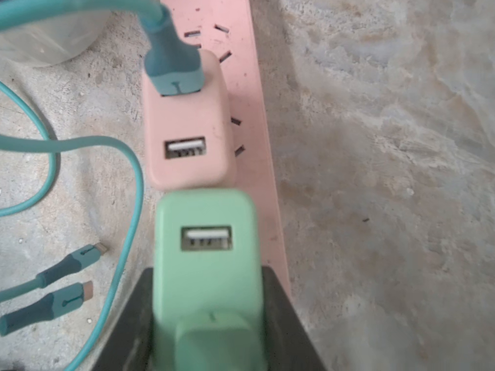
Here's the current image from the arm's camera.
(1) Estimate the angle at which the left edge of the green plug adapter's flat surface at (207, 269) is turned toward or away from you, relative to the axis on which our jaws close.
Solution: 1° away from me
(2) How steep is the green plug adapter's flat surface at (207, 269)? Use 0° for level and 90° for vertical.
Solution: 8°
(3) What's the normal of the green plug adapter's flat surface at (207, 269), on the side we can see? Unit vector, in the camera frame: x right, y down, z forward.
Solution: (0.10, -0.13, -0.99)
